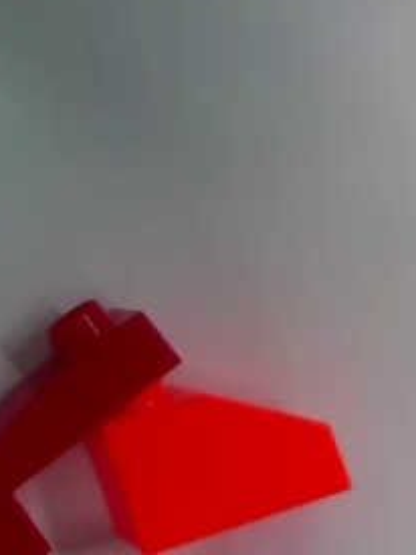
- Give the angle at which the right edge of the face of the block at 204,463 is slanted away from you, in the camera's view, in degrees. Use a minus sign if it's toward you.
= 29
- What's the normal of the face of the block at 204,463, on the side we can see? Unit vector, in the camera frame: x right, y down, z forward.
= x=0.49, y=-0.17, z=-0.85
